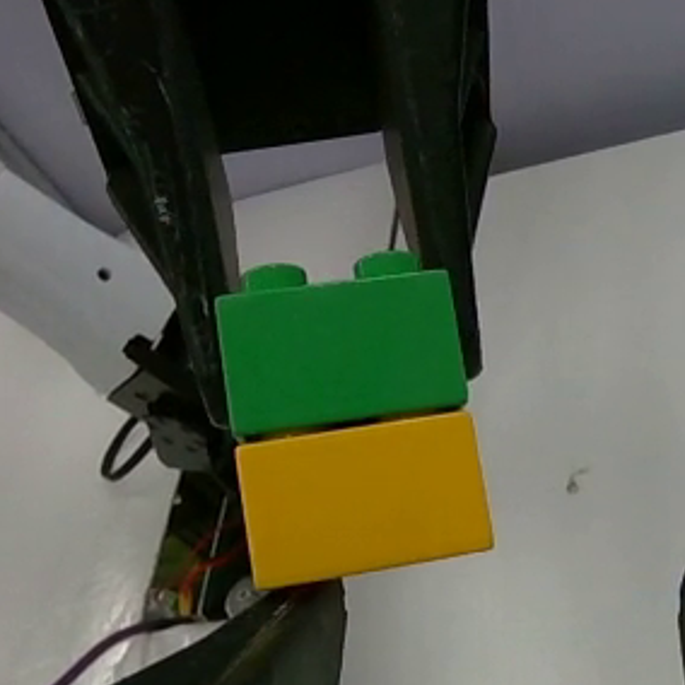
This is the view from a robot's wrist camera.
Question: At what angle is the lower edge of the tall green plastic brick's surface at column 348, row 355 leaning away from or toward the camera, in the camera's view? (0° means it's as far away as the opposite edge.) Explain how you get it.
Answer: Normal (right, down, forward): x=-0.03, y=-0.23, z=-0.97
Result: 13 deg toward the camera.

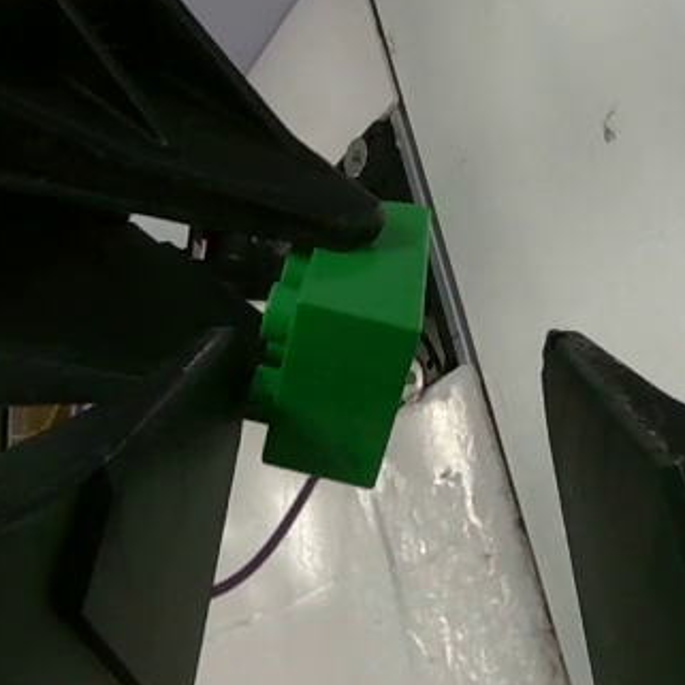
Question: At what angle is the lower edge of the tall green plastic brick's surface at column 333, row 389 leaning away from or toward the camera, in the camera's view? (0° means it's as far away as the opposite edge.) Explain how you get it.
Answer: Normal (right, down, forward): x=-0.20, y=0.47, z=-0.86
Result: 32 deg away from the camera.

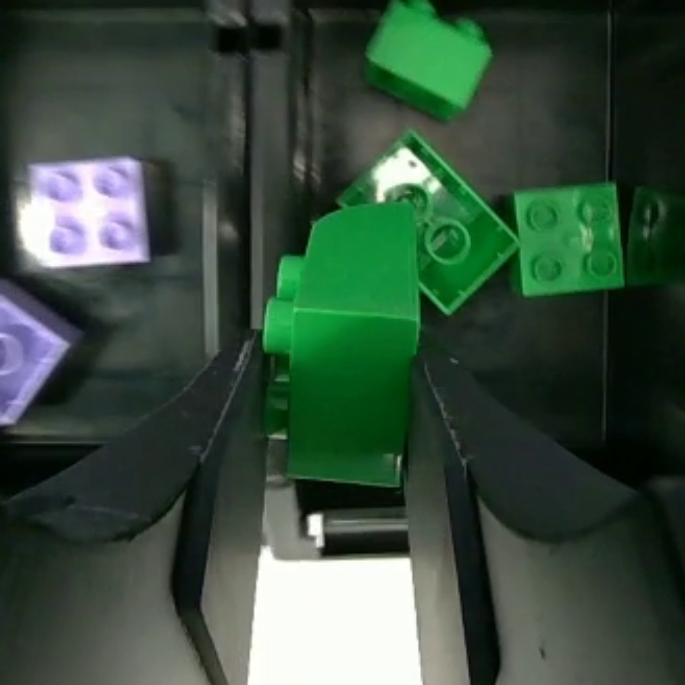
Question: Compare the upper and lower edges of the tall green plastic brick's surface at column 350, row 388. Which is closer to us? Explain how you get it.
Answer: Normal (right, down, forward): x=-0.08, y=0.32, z=-0.94
Result: The upper edge.

